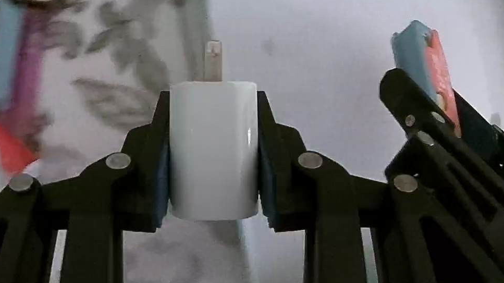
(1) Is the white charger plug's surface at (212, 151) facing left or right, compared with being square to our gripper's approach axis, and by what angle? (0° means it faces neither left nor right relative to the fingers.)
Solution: left by 1 degree
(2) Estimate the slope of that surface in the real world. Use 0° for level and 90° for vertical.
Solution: 3 degrees
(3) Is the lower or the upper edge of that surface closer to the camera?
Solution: upper
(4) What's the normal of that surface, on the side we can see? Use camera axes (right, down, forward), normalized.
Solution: (0.13, 0.11, -0.99)
